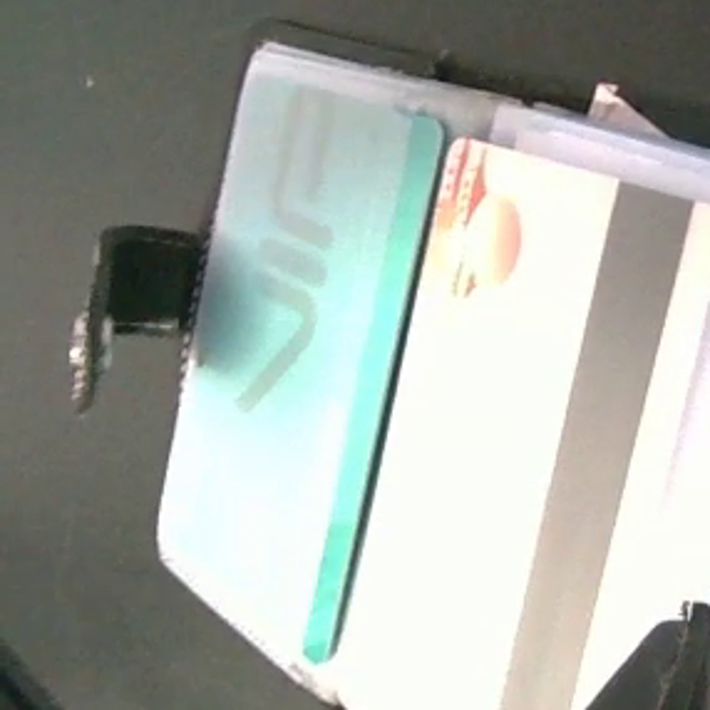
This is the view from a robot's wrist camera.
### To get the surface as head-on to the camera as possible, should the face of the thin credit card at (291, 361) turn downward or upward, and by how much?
turn it downward by 4 deg

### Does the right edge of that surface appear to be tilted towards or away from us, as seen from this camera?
towards us

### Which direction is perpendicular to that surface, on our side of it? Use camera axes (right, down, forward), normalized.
x=-0.84, y=-0.04, z=-0.54

